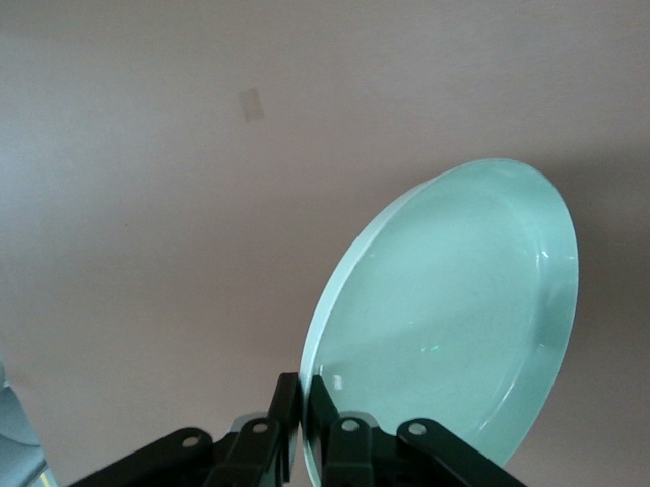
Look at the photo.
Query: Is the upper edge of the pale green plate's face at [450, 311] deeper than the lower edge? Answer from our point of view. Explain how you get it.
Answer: Normal (right, down, forward): x=0.32, y=0.27, z=-0.91
Result: no
